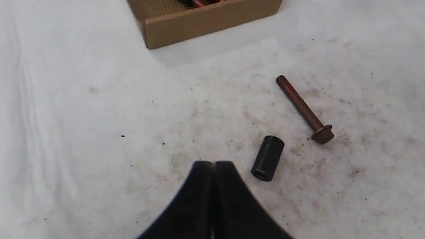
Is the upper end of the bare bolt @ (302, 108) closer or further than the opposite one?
Further
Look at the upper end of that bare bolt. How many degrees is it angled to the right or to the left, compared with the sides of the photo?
38° to the left
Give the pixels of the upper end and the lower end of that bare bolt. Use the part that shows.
(278, 76) and (328, 141)
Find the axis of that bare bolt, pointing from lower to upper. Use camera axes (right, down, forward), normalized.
[-0.44, -0.77, 0.46]
